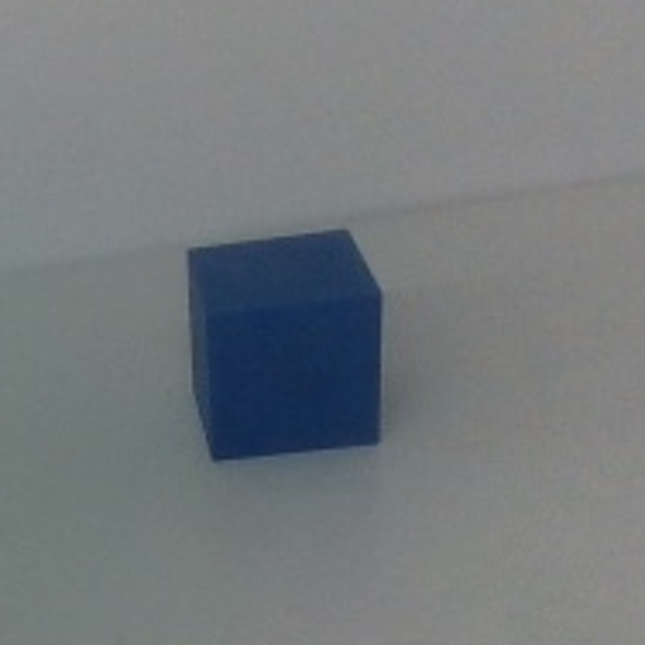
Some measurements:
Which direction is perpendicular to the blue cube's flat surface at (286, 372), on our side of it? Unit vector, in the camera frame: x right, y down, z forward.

[0.16, 0.55, -0.82]

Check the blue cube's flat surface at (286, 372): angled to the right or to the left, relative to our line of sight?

To the right.

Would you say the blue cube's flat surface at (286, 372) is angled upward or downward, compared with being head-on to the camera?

Downward.

